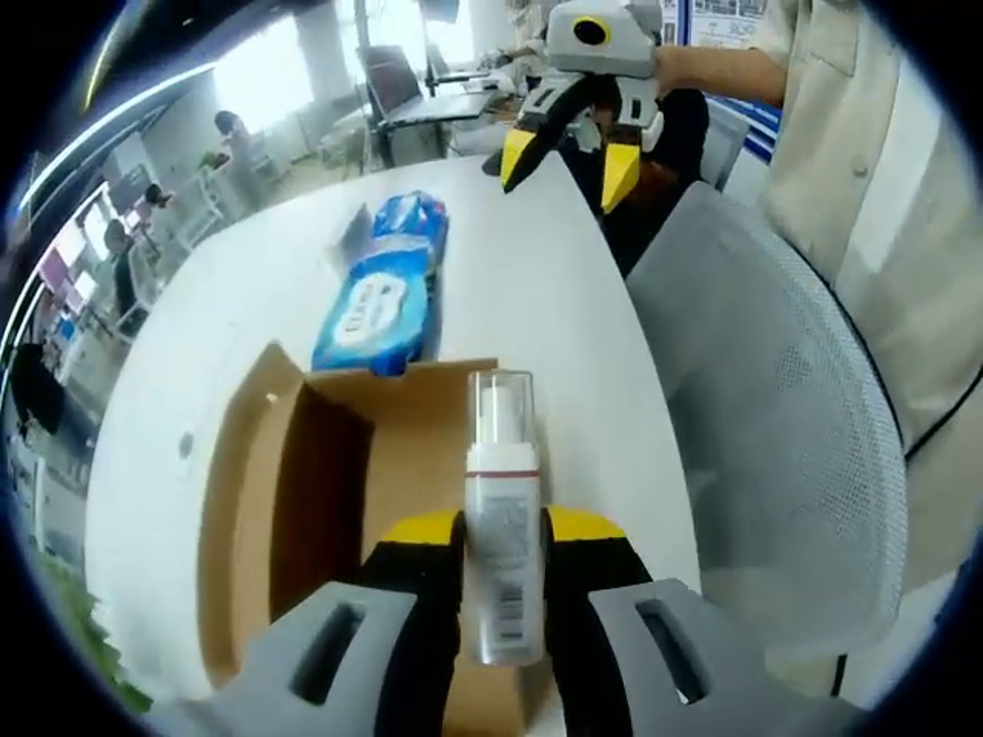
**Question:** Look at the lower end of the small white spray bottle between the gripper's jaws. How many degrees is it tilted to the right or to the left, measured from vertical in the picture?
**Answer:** Right by 2°

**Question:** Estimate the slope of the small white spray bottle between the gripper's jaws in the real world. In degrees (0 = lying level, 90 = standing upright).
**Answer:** 3°

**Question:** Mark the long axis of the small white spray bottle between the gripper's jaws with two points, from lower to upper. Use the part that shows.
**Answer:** (508, 665) and (500, 371)

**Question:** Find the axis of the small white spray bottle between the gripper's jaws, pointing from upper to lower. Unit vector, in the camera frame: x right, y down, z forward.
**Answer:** (0.01, 0.86, -0.51)

